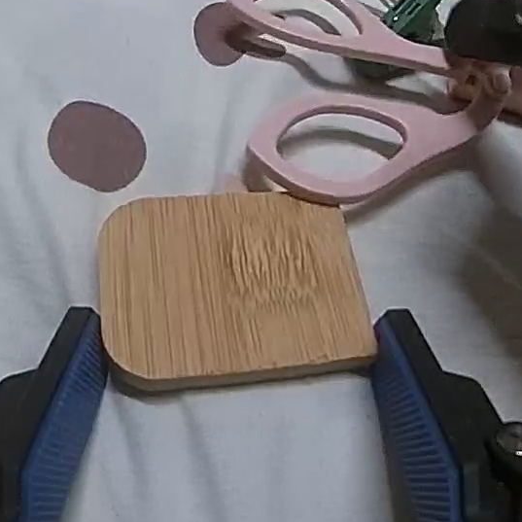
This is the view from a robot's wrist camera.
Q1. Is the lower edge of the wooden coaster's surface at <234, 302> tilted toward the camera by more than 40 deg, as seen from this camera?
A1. no

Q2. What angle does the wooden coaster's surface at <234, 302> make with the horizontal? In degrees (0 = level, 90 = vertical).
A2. 2 deg

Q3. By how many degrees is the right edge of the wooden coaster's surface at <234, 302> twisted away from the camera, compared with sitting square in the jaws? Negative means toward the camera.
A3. 6

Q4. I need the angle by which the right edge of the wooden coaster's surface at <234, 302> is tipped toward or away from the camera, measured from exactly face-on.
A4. 8 deg away from the camera

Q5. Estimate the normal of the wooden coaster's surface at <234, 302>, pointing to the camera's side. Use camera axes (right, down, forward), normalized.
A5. [0.16, -0.51, -0.84]

